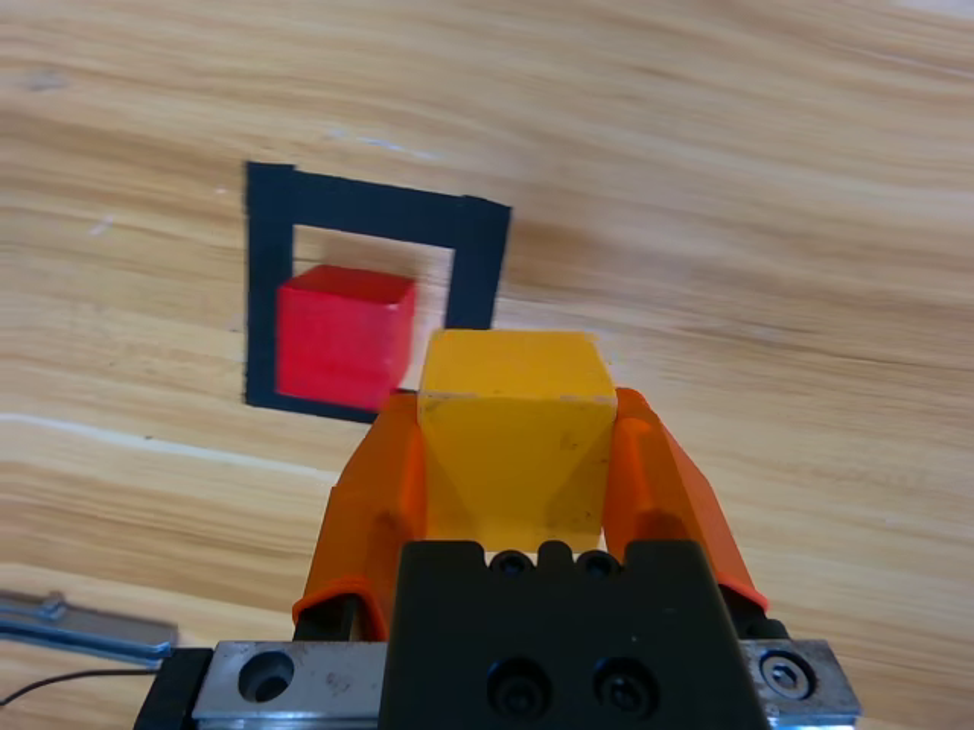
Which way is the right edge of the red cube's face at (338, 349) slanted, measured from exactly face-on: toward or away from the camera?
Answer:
Toward
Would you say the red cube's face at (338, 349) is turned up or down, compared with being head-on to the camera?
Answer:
Down
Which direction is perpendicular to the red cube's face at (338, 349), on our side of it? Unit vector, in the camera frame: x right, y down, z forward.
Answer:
(-0.08, 0.39, -0.92)
